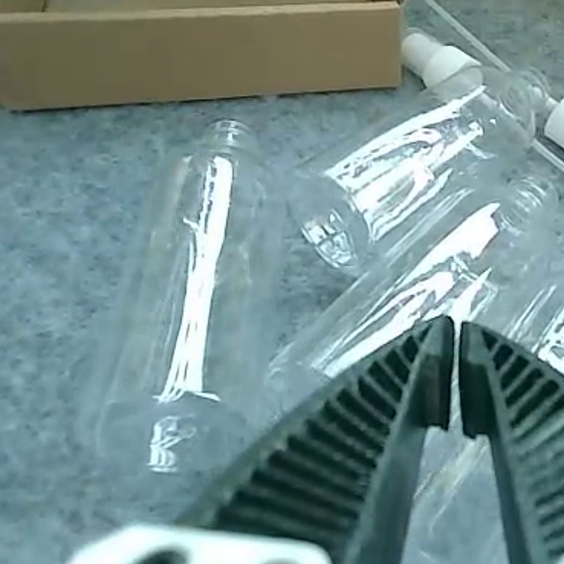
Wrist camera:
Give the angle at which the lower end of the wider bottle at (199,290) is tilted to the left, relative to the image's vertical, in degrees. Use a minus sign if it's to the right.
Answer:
14
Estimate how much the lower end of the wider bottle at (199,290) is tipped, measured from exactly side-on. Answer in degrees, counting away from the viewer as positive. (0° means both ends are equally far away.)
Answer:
-36
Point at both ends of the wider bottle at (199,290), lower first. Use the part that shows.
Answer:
(152,475) and (242,123)
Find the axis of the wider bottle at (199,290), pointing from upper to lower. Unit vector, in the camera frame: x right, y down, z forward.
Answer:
(-0.11, 0.81, -0.58)
